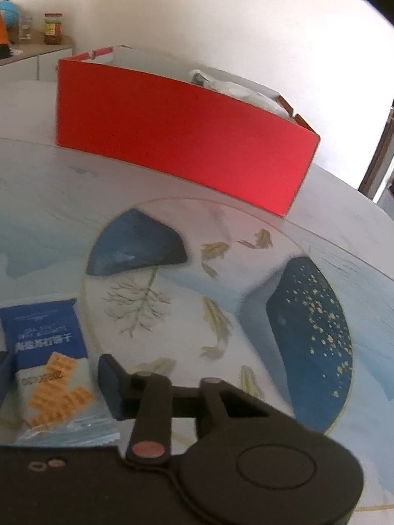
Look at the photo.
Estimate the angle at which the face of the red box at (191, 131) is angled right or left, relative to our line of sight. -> left by 4°
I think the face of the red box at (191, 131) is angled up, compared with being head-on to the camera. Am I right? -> no
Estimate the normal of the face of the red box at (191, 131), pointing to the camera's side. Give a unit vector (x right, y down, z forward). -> x=-0.11, y=0.68, z=-0.72
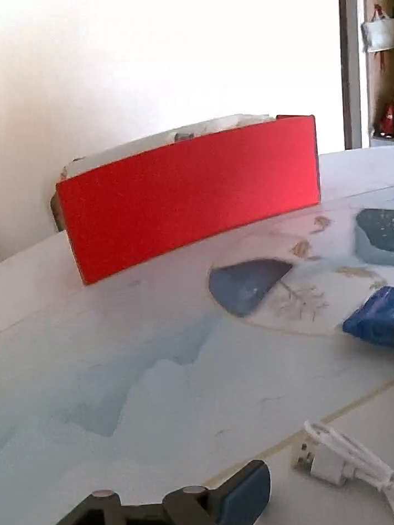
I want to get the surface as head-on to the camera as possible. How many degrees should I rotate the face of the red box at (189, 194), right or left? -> turn it left by 16°
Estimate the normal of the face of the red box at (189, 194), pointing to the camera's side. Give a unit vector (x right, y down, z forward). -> x=0.30, y=0.34, z=-0.89
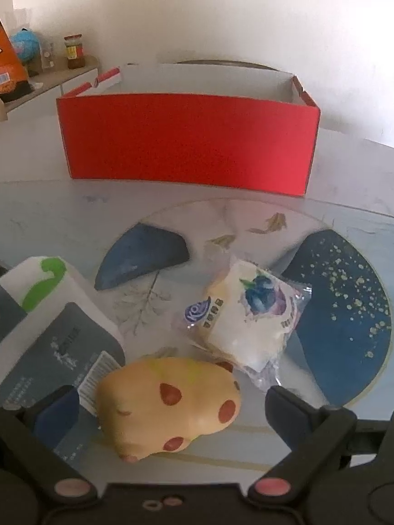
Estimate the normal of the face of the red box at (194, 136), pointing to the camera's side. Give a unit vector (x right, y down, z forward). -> x=-0.15, y=0.69, z=-0.71
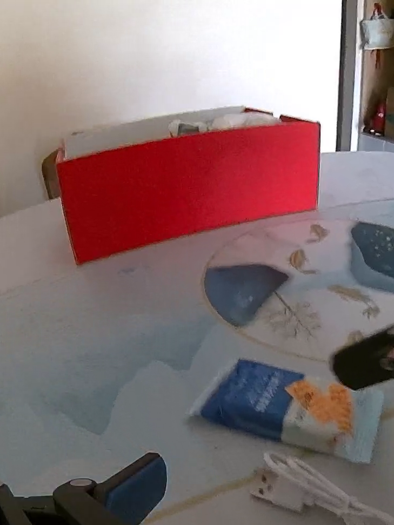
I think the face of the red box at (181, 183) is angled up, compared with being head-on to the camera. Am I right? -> no
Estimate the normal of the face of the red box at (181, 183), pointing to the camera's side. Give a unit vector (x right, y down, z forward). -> x=0.31, y=0.44, z=-0.84
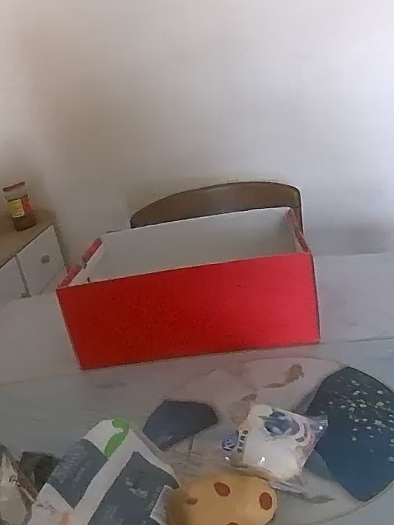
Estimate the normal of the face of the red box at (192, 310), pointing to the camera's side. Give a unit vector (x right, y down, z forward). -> x=-0.06, y=0.36, z=-0.93
